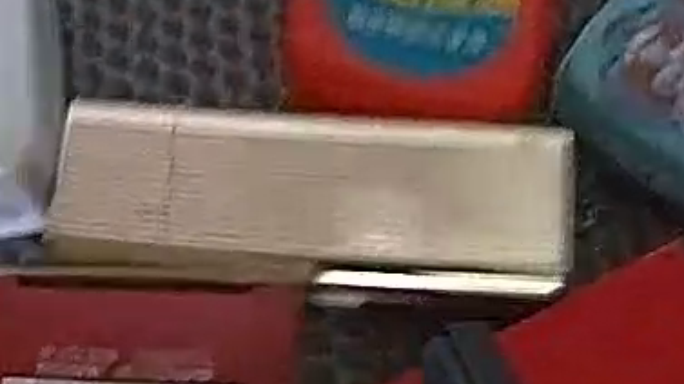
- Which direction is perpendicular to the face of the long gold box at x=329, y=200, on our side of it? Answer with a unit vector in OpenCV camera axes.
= [0.04, -0.23, -0.97]
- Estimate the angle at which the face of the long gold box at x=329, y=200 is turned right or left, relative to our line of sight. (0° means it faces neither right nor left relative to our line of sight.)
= Right by 2 degrees.
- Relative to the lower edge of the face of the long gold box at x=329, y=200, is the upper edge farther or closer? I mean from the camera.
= Farther.
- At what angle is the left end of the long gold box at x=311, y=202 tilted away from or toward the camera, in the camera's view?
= 0 degrees.
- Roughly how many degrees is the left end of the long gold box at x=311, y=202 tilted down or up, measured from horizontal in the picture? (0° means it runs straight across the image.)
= Up by 4 degrees.
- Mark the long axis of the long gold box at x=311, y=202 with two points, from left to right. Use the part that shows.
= x=48, y=182 and x=573, y=216
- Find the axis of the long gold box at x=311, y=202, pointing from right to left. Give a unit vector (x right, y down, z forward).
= [-1.00, -0.07, -0.03]
